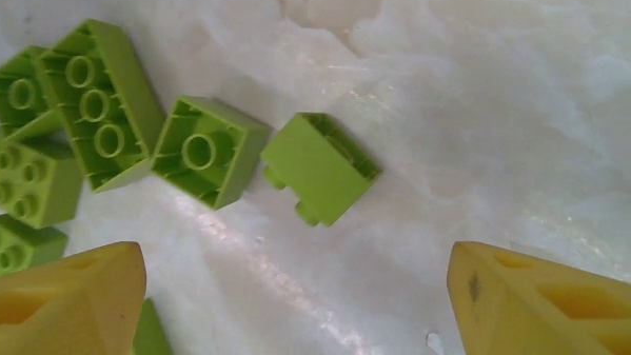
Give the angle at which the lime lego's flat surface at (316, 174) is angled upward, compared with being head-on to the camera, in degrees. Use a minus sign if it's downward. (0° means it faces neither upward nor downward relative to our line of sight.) -7
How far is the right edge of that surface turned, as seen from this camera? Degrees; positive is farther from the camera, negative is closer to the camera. -15
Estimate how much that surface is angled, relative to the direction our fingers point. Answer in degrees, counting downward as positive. -28
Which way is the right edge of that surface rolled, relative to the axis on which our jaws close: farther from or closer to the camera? closer to the camera
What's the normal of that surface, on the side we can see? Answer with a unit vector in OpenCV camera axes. [-0.26, 0.13, -0.96]
